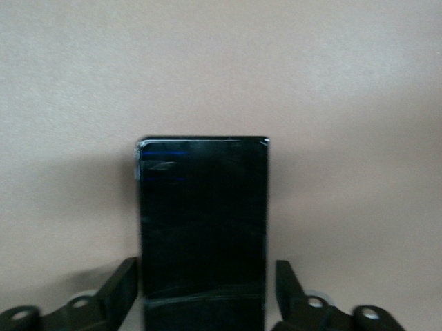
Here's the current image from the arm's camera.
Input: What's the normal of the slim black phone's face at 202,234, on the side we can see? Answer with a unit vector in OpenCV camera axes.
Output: x=0.09, y=0.09, z=-0.99
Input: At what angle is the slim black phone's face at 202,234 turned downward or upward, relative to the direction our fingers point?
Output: 1 degree down
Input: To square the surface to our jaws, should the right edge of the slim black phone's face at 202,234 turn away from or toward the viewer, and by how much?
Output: turn it 6 degrees toward the viewer
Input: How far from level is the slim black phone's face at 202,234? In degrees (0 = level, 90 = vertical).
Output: 11 degrees
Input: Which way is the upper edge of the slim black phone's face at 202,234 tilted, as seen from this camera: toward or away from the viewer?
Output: toward
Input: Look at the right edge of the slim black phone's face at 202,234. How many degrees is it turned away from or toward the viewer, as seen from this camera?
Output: 1 degree away
